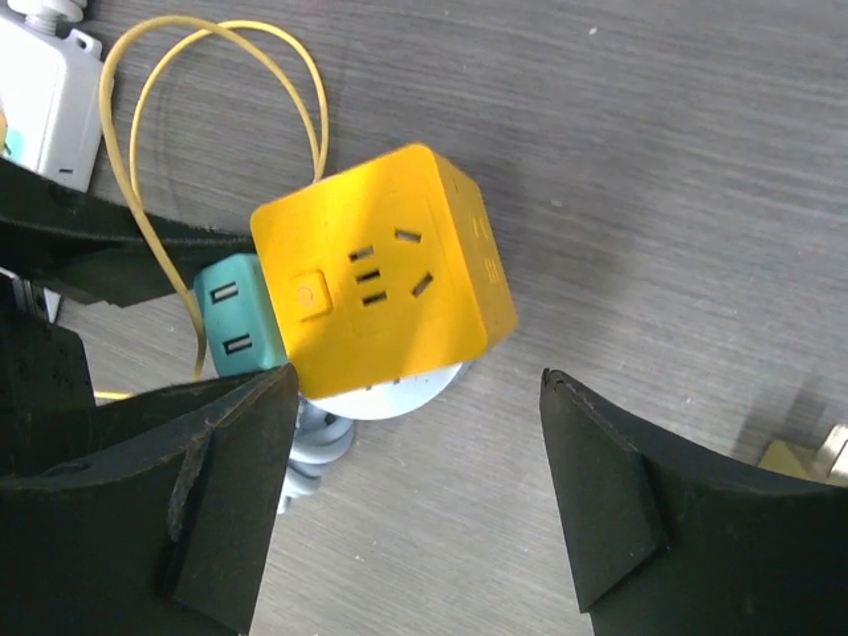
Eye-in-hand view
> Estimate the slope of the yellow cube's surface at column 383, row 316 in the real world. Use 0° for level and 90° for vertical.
7°.
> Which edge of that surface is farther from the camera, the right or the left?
The left edge.
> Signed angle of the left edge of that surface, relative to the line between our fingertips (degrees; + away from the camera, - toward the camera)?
16
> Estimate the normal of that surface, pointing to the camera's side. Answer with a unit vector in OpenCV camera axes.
(-0.29, 0.07, -0.96)
